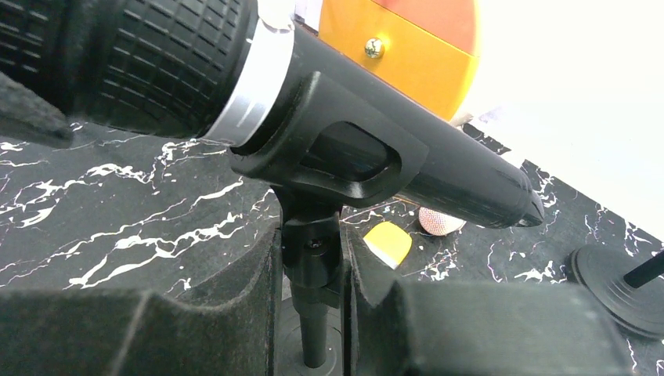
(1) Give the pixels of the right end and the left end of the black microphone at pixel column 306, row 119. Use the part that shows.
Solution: column 547, row 210 and column 0, row 4
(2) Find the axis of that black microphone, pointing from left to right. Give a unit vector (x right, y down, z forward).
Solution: (0.78, 0.18, 0.60)
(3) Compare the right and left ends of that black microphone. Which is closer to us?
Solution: left
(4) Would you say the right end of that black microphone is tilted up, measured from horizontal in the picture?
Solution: no
